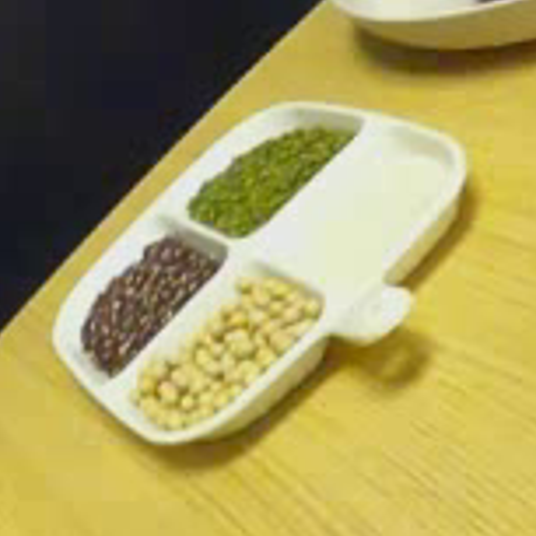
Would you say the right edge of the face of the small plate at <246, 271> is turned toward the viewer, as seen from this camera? yes
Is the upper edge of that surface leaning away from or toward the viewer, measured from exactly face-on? away from the viewer
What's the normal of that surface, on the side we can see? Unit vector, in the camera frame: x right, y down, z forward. [-0.63, -0.61, -0.49]
